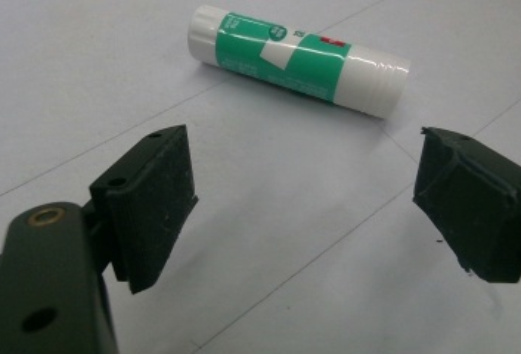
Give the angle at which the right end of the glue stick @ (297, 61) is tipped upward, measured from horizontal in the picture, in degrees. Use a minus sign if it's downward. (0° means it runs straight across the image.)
-17
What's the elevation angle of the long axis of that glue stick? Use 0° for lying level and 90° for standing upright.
0°
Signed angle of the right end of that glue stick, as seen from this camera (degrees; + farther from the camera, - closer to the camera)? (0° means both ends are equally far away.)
-14
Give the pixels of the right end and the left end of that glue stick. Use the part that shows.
(400, 92) and (189, 30)
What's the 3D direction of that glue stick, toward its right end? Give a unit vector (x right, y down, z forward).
[0.92, 0.34, -0.22]
